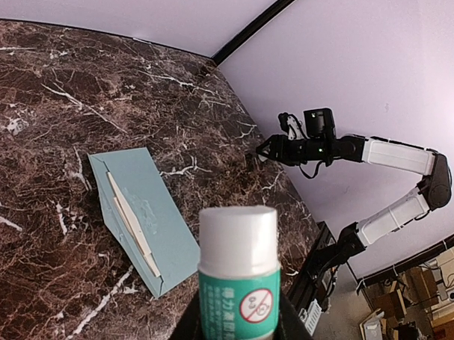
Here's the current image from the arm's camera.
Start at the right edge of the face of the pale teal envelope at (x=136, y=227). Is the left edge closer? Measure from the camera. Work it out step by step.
Normal (right, down, forward): [0.69, -0.49, -0.54]
Result: yes
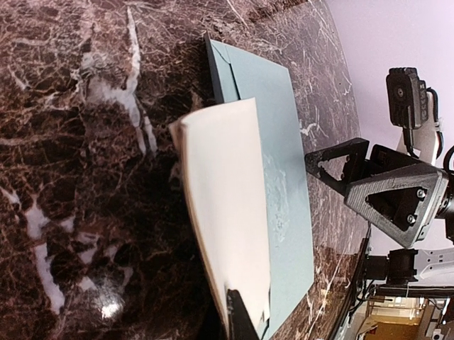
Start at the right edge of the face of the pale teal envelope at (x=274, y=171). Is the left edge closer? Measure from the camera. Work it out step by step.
Normal (right, down, forward): [0.78, -0.07, -0.62]
Result: yes
